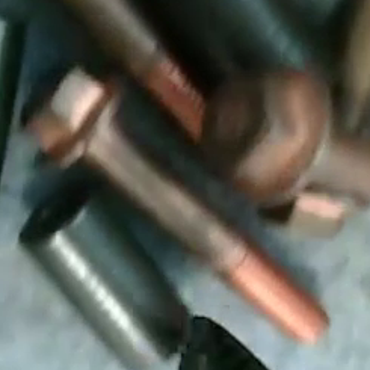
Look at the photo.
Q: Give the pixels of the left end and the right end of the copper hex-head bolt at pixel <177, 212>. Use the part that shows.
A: <46, 100> and <322, 334>
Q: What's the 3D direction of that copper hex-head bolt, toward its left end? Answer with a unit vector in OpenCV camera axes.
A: x=-0.65, y=-0.59, z=-0.49
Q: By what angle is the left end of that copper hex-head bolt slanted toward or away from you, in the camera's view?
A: 32° toward
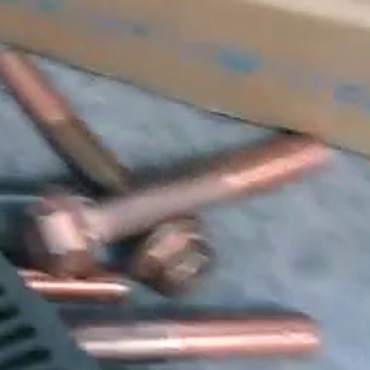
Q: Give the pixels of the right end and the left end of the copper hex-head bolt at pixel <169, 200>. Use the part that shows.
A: <325, 145> and <27, 249>
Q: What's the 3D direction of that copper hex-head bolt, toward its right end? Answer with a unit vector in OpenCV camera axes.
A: x=0.75, y=-0.30, z=0.59
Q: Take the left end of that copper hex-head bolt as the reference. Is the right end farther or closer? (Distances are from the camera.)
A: farther
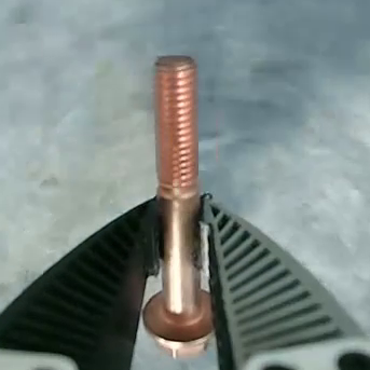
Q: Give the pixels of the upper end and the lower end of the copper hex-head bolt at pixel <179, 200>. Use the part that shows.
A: <179, 56> and <178, 356>
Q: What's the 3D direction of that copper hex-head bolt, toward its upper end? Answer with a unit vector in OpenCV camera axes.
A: x=0.01, y=-0.95, z=-0.31
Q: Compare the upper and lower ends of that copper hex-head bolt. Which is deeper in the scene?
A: lower
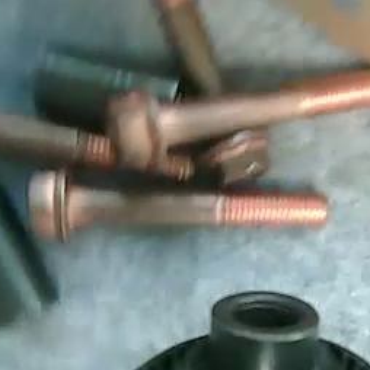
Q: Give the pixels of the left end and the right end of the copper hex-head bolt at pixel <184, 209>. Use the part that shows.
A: <28, 206> and <328, 212>
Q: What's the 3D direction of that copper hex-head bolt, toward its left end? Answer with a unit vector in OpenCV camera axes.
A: x=-1.00, y=-0.02, z=-0.04
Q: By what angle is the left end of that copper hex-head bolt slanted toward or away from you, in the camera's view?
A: 3° toward
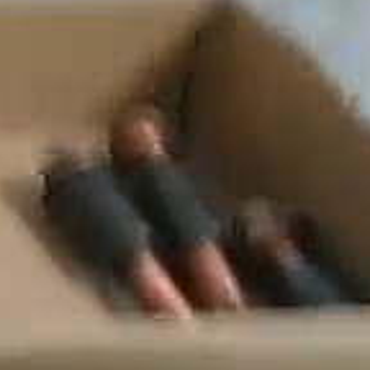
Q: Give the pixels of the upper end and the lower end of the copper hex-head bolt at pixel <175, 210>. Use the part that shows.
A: <120, 114> and <233, 311>
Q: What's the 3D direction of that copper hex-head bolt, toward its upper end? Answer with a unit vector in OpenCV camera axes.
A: x=-0.34, y=-0.64, z=0.69
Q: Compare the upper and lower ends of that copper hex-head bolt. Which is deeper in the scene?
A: upper
